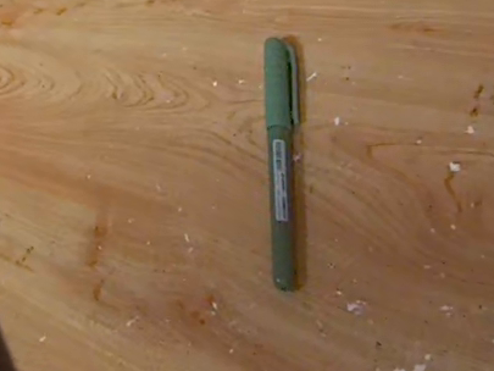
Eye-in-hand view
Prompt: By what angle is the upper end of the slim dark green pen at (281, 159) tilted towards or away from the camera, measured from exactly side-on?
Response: 30 deg away

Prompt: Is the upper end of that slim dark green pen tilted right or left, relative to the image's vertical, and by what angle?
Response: 1 deg left

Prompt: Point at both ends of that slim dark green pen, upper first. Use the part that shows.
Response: (280, 37) and (283, 290)

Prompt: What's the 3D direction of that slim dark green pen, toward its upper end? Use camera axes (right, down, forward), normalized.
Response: (0.07, -0.88, 0.47)

